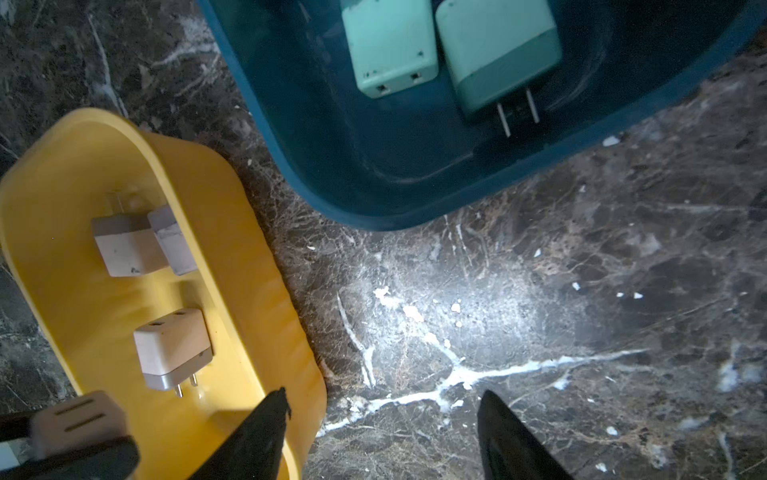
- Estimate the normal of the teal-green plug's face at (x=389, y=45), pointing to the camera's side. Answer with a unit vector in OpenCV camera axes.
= x=-0.21, y=0.24, z=-0.95
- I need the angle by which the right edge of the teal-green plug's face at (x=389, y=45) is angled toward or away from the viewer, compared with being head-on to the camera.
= 12° toward the viewer
